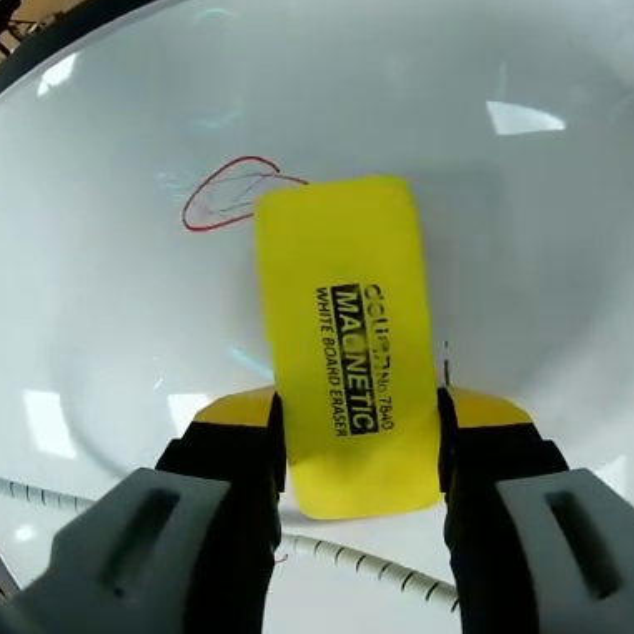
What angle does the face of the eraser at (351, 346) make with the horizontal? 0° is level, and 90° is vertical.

3°

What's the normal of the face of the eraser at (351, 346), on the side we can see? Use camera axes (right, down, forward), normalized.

x=-0.13, y=0.07, z=-0.99

